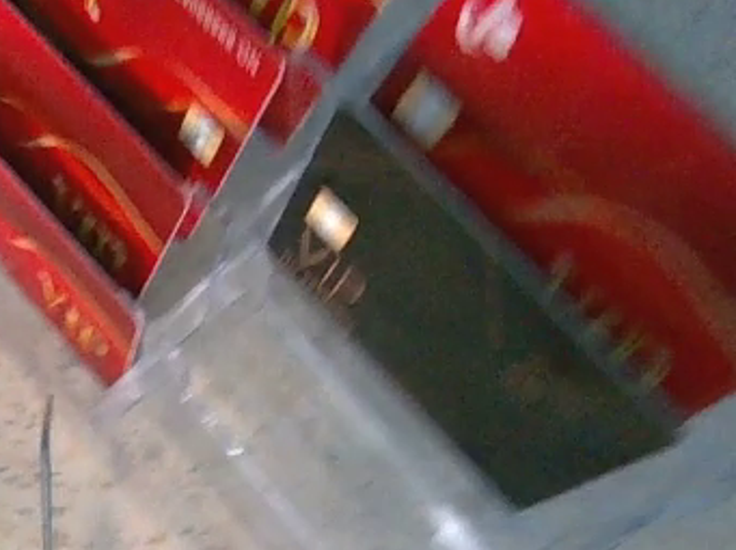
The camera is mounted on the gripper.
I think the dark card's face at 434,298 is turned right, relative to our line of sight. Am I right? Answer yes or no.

No

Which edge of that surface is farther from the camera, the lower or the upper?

Lower

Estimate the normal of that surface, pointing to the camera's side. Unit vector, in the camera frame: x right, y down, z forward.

x=-0.57, y=0.53, z=-0.62

